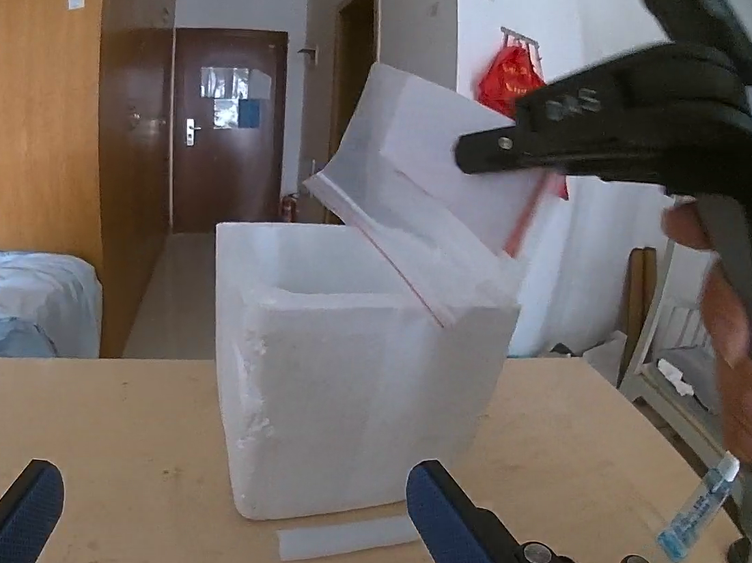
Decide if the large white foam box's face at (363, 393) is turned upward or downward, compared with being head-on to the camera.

down

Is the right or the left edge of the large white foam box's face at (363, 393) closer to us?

left

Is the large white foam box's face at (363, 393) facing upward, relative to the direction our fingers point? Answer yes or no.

no

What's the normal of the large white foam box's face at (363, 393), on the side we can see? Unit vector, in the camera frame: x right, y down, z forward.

x=0.41, y=0.35, z=-0.84

